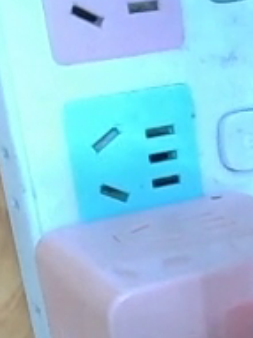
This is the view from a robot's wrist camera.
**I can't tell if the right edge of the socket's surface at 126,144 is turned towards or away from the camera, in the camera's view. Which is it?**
away

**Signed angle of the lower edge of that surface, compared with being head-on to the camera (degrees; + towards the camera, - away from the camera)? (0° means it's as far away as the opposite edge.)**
-6

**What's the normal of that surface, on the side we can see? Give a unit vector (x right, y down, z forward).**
x=0.34, y=0.12, z=-0.93

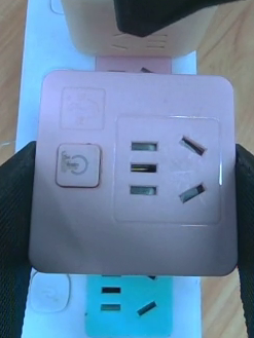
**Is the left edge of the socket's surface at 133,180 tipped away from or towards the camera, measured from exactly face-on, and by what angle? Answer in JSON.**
{"direction": "towards", "degrees": 1}

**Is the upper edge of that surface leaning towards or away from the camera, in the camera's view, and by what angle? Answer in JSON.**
{"direction": "away", "degrees": 4}

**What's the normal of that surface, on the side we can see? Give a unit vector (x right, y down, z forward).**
x=0.01, y=-0.10, z=-1.00

